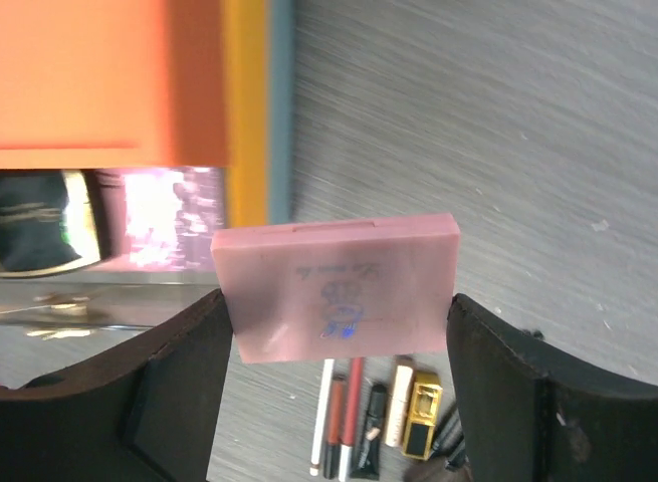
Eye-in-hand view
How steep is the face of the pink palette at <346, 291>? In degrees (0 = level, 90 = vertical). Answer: 23°
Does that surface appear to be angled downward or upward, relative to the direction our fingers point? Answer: upward
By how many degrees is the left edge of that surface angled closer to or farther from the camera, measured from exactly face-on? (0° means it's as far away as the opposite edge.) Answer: 0°
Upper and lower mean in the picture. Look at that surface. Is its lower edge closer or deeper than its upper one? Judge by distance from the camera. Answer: deeper
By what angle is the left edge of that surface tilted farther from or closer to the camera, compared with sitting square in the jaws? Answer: 0°
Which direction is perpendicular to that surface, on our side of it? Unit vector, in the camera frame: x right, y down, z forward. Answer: x=-0.03, y=0.51, z=-0.86
